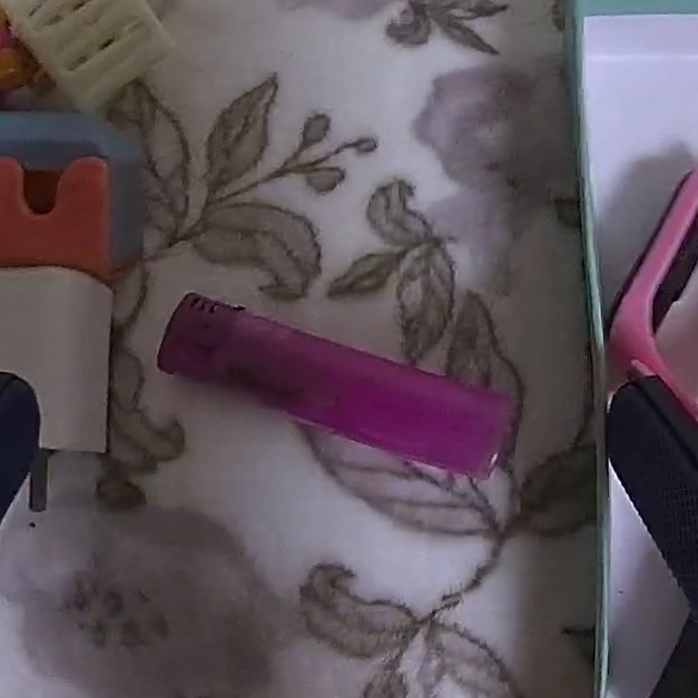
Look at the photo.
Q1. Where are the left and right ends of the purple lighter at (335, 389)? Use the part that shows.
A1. (169, 322) and (504, 446)

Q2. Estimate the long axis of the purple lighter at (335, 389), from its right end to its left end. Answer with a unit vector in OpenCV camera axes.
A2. [-0.93, -0.34, 0.17]

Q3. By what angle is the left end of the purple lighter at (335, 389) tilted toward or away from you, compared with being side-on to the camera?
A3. Away by 10°.

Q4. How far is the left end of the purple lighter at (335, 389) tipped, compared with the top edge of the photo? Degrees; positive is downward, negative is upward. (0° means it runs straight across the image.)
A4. -20

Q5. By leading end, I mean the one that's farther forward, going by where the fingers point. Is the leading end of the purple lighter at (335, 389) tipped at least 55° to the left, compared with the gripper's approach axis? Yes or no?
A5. Yes.

